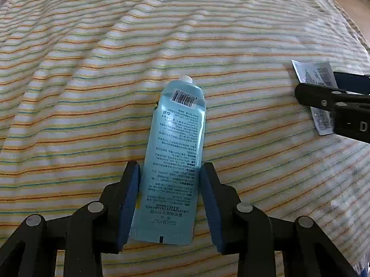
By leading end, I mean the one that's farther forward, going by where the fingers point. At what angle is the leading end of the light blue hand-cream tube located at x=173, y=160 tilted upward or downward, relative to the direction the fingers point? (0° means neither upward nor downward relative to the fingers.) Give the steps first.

Ends: upper x=187, y=76; lower x=158, y=244
Axis, lower to upper (right, down, forward): (0.15, -0.96, 0.23)
Fingers: (-0.09, -0.37, 0.92)
Result: 56 degrees up

